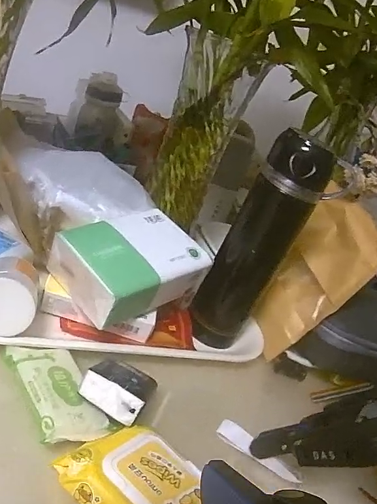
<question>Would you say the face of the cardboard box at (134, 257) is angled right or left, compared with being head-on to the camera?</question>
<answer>Right</answer>
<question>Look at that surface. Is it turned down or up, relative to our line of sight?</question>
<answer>Up</answer>
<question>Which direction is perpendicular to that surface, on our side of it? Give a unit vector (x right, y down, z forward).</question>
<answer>(0.40, -0.71, -0.58)</answer>
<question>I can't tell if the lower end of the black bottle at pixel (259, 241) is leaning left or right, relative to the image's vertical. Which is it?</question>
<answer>Left</answer>
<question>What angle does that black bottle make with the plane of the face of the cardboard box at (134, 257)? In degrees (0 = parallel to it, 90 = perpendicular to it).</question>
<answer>80 degrees</answer>
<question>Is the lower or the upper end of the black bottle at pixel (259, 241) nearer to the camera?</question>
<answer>Upper</answer>
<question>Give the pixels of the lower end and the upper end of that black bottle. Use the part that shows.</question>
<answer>(200, 341) and (314, 139)</answer>
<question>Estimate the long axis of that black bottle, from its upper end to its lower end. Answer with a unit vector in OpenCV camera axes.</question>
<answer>(-0.41, 0.80, 0.43)</answer>
